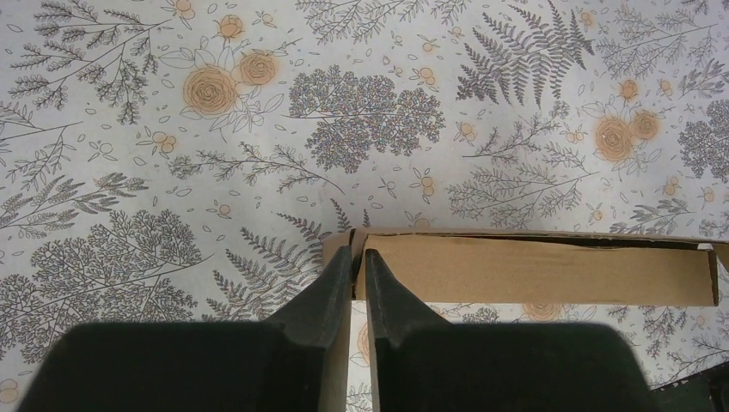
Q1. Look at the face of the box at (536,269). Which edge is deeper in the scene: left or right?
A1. Right.

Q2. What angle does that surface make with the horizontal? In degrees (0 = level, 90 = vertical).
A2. 3 degrees.

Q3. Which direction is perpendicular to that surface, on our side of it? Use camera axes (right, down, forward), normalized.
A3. [0.18, -0.04, -0.98]

